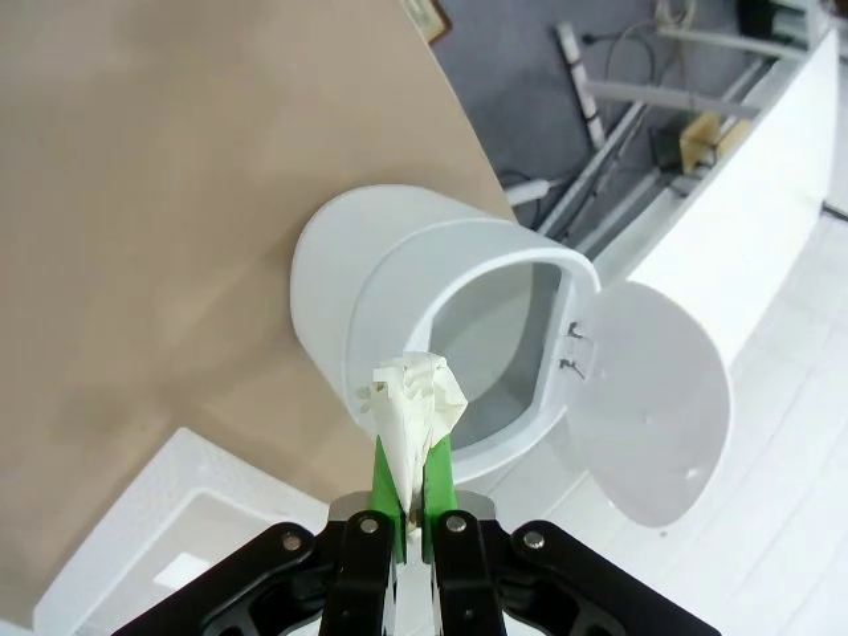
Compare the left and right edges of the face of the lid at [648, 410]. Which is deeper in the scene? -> the left edge
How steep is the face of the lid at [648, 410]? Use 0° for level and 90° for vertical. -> 73°
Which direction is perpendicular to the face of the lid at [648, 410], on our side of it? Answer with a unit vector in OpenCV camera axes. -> [-0.96, 0.04, -0.29]
